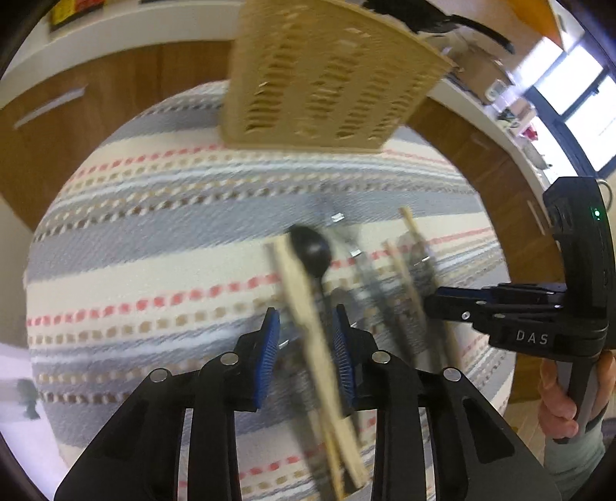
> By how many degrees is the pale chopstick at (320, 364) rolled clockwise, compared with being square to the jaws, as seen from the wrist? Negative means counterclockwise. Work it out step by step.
Ends: upper (282, 235); lower (361, 487)
Axis, lower to upper (right, down, forward): [-0.28, -0.90, 0.34]
Fingers: [-0.01, -0.24, 0.97]
Result: -20
